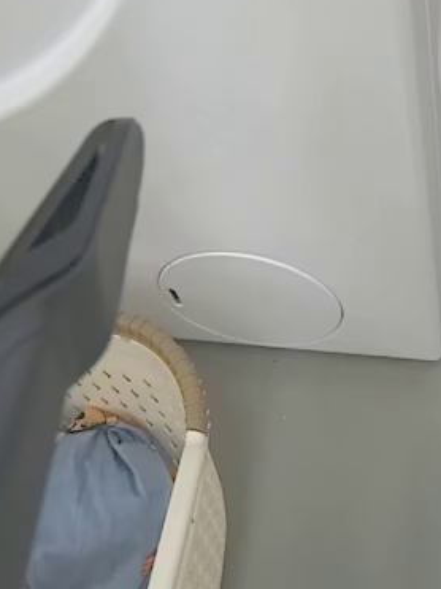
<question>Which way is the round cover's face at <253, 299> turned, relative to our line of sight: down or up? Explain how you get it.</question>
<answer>Normal (right, down, forward): x=-0.22, y=0.86, z=-0.46
Result: Down.</answer>
